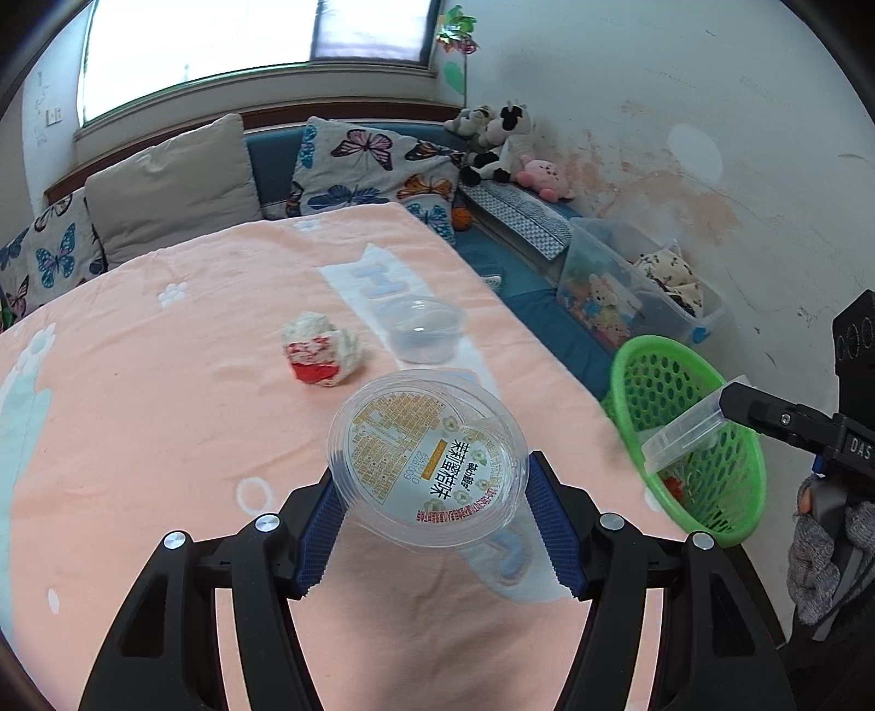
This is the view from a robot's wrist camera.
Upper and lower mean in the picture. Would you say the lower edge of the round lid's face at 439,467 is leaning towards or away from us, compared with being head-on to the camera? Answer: towards us
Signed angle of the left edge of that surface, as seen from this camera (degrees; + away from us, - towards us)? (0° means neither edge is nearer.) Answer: -17
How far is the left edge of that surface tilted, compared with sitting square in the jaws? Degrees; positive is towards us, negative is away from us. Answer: 13
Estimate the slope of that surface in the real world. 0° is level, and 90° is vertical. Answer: 10°
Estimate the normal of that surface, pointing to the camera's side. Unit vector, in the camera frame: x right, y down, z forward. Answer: x=0.24, y=-0.77, z=-0.59
